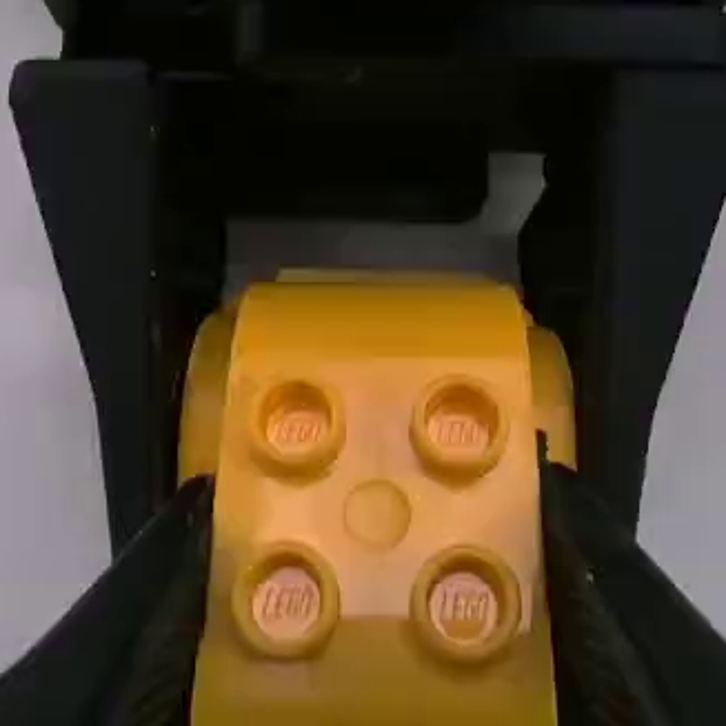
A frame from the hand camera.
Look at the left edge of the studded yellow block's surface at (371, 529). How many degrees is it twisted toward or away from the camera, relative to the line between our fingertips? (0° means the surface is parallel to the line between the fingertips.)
Toward by 1 degree
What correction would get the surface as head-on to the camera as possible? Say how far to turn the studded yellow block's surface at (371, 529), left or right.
Turn it left by 1 degree
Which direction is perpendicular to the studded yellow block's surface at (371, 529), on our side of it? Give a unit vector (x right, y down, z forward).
(0.00, -0.31, -0.95)
